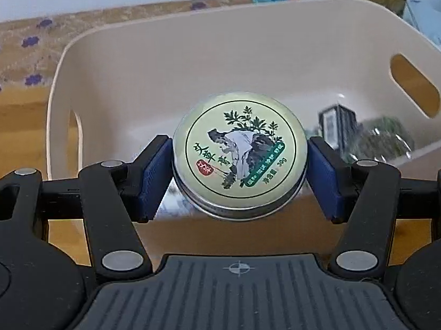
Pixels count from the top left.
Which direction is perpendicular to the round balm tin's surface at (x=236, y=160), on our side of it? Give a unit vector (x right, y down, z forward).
(-0.04, -0.31, -0.95)
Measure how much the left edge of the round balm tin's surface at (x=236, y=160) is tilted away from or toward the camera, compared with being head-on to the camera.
0 degrees.
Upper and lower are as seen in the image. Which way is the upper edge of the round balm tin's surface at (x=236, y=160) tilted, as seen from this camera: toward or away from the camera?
Away.
